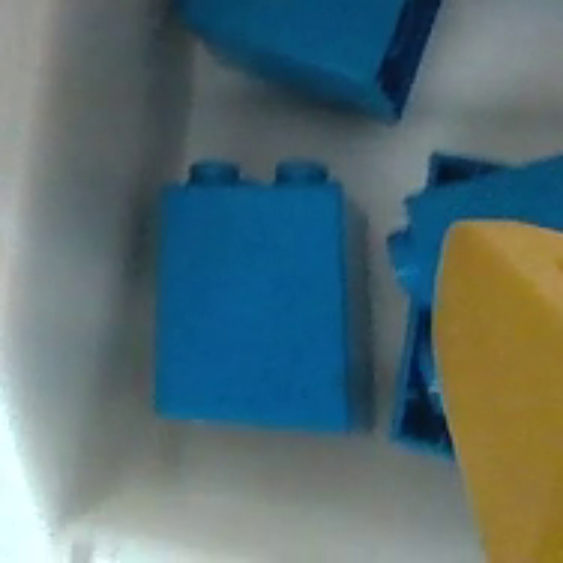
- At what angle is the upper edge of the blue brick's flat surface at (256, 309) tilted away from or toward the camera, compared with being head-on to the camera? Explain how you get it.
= Normal (right, down, forward): [-0.23, -0.11, -0.97]
Result: 5° away.
